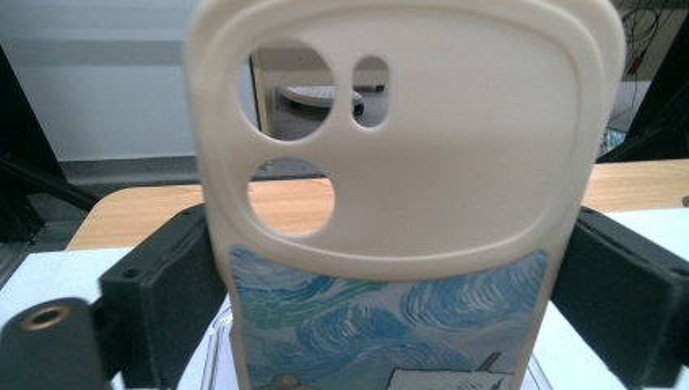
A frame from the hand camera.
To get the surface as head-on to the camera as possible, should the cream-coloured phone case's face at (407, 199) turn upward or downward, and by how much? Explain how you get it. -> Normal (right, down, forward): (0.03, 0.35, -0.94)
Result: turn it up by 22°
